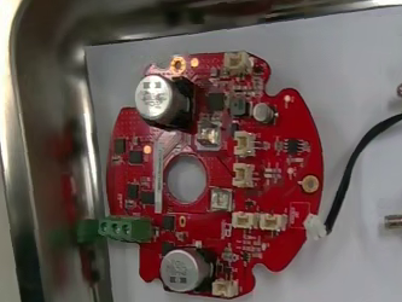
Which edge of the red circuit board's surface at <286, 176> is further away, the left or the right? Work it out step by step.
Normal (right, down, forward): [-0.42, -0.11, -0.90]
Result: Left.
